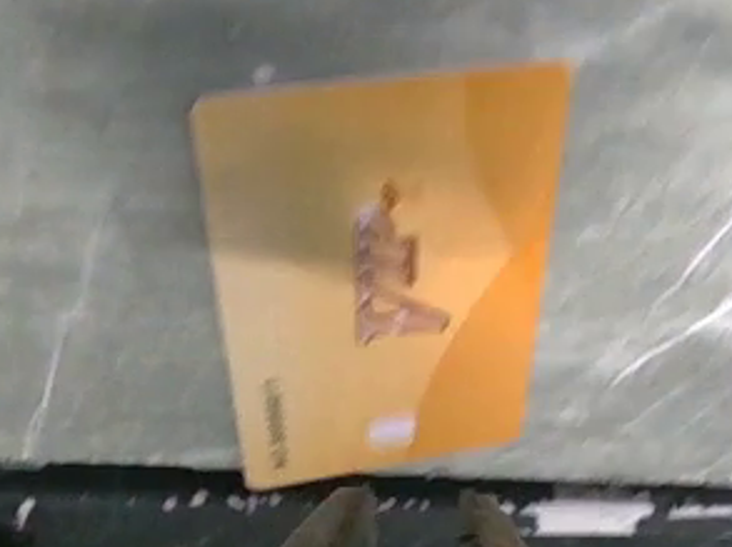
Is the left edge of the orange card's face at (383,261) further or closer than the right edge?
Closer
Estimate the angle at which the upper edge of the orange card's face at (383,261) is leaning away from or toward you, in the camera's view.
Toward by 41 deg
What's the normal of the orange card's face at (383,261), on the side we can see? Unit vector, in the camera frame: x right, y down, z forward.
x=0.21, y=0.65, z=-0.73
